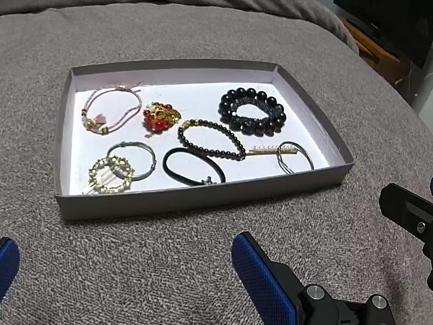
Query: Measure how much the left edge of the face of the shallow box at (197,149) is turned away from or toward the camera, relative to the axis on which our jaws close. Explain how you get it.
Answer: Normal (right, down, forward): x=0.23, y=-0.65, z=-0.73
Line between the fingertips: x=0.94, y=0.01, z=0.35
Result: 2° away from the camera.
